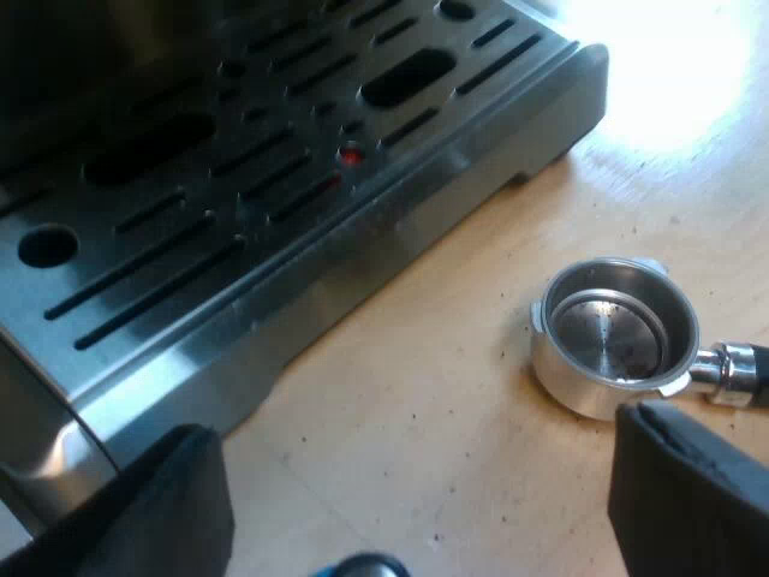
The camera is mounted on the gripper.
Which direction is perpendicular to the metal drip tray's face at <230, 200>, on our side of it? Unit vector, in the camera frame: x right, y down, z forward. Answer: [0.12, -0.59, -0.80]
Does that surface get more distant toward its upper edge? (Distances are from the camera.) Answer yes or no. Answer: yes
